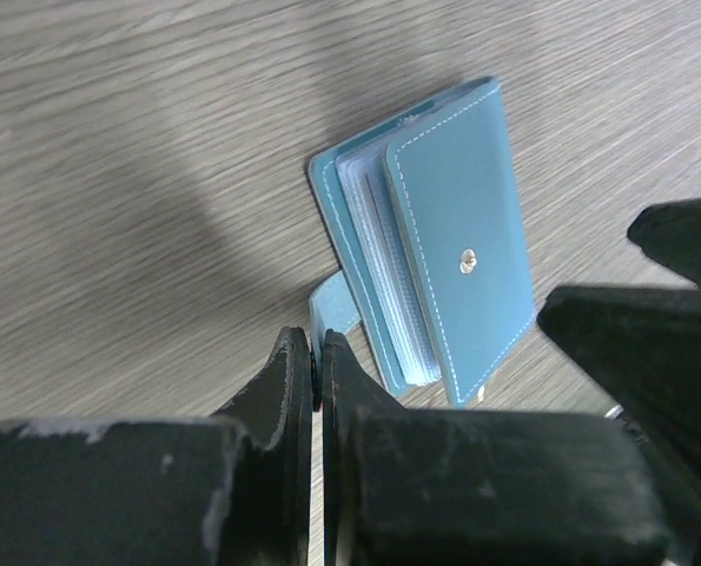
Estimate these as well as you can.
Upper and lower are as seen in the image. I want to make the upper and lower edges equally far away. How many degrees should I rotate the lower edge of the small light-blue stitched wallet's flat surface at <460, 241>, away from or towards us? Turn it towards us by 5 degrees.
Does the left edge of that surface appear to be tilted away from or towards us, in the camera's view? Towards us.
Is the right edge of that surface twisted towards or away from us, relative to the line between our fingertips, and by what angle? Away from us by 37 degrees.
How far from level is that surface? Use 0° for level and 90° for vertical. 9 degrees.
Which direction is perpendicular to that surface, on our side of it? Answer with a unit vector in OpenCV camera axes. (0.65, 0.12, -0.75)
